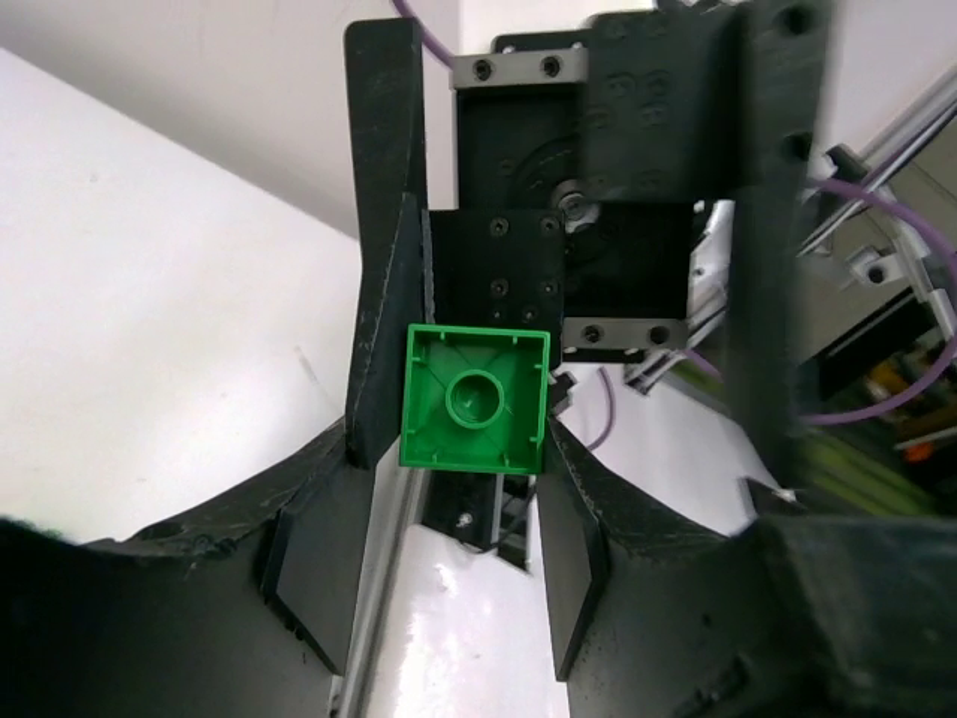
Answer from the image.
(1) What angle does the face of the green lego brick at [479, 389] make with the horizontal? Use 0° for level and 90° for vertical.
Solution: 53°
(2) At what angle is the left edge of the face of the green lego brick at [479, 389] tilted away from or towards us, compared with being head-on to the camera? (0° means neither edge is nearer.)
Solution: 5° away from us
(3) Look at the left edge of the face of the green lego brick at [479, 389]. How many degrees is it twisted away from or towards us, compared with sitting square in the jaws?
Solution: 5° away from us
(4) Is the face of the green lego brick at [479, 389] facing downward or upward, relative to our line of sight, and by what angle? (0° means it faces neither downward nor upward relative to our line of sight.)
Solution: 2° upward
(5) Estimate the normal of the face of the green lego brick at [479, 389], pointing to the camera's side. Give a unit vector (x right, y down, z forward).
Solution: (-0.09, -0.08, -0.99)
